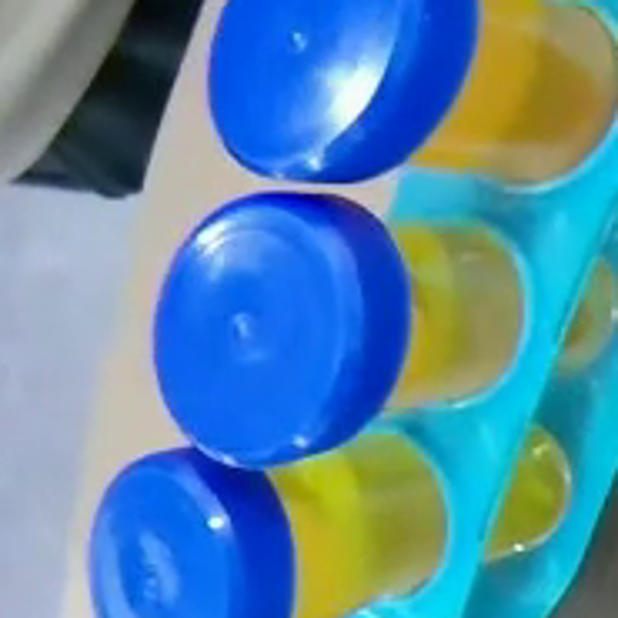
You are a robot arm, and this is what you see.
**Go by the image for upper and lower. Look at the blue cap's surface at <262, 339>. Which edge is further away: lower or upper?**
lower

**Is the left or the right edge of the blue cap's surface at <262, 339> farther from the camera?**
left

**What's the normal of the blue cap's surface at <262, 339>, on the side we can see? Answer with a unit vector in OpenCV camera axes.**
x=-0.55, y=0.09, z=-0.83

